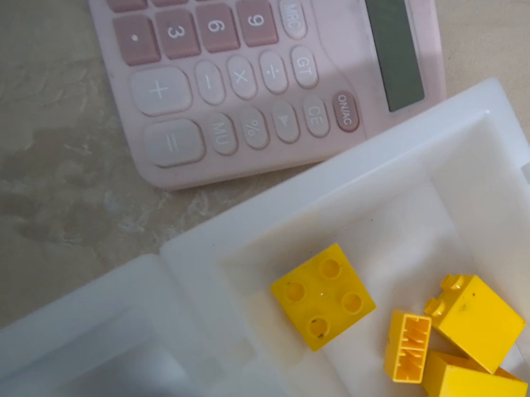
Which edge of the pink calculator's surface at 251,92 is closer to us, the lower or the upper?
Lower
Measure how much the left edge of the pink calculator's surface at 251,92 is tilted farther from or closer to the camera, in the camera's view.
21 deg farther
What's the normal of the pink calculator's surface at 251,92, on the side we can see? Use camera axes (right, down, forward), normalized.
x=-0.34, y=-0.15, z=-0.93
